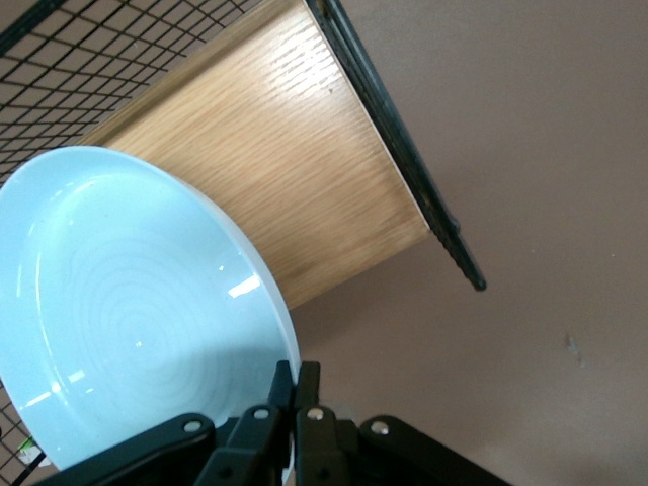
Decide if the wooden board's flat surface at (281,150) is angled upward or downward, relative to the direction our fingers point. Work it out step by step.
Normal (right, down, forward): (-0.08, 0.30, -0.95)
Fingers: (0.00, -0.11, 0.99)
Result: down
